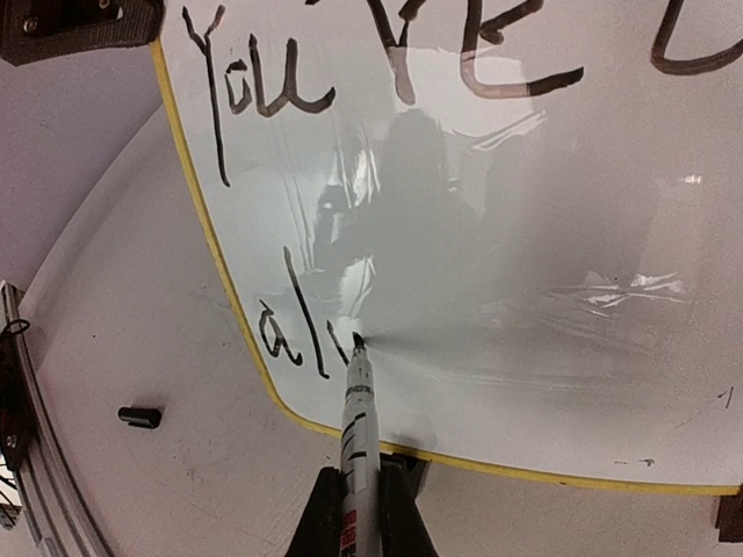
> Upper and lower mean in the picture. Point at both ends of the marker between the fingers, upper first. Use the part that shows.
(359, 332) and (360, 556)
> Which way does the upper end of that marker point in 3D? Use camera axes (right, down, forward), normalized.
(-0.02, -0.45, 0.89)
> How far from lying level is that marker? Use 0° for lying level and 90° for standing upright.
32 degrees.
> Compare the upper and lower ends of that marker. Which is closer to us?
Lower.
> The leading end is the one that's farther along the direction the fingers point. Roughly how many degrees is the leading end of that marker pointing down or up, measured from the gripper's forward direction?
Up by 1 degree.
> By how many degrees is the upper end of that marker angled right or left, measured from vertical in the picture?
0 degrees.
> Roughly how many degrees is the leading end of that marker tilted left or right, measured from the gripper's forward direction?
0 degrees.
